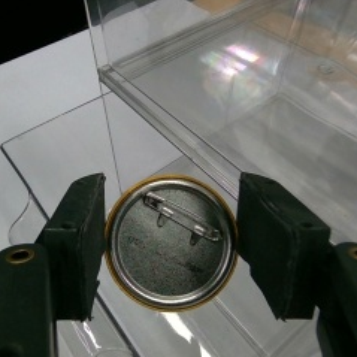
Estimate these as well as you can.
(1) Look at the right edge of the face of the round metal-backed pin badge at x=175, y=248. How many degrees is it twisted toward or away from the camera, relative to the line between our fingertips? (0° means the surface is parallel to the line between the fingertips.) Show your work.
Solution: Normal (right, down, forward): x=0.05, y=-0.37, z=-0.93
Line between the fingertips: x=0.99, y=0.01, z=0.11
Result: 3° toward the camera
